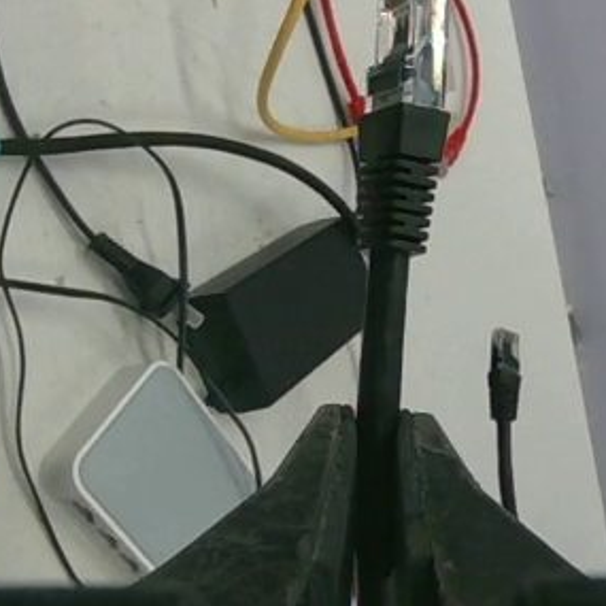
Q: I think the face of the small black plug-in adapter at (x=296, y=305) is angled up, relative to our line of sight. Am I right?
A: yes
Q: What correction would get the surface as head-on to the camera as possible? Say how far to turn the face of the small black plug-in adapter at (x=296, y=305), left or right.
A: turn it left by 49°
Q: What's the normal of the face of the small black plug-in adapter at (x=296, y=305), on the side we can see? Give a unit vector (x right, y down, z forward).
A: x=0.75, y=-0.16, z=-0.65
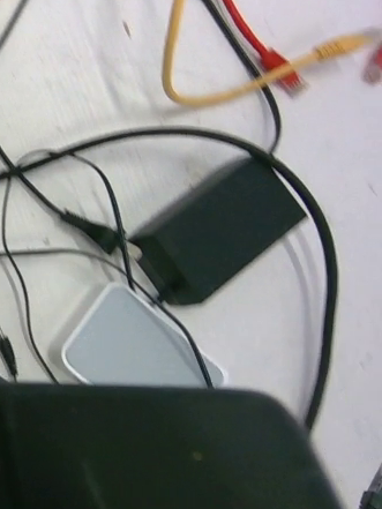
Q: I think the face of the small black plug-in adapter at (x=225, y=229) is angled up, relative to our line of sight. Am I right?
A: yes
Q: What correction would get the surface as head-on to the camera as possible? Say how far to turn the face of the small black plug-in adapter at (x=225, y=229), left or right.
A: turn it left by 40°
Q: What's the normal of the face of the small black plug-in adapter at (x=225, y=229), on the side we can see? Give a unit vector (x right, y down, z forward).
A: x=0.59, y=-0.14, z=-0.79
